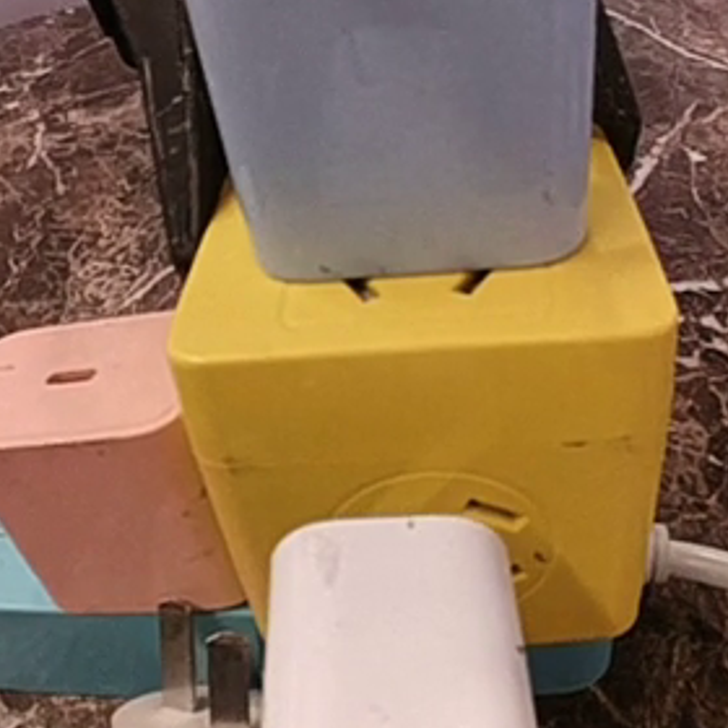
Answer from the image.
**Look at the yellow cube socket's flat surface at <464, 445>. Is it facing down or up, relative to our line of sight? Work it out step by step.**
Normal (right, down, forward): (-0.04, 0.59, -0.81)
Result: Down.

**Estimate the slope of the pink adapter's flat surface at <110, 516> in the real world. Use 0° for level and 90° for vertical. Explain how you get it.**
Normal (right, down, forward): (-0.04, 0.61, -0.79)
Up: (-0.11, -0.75, -0.65)
Result: 87°.

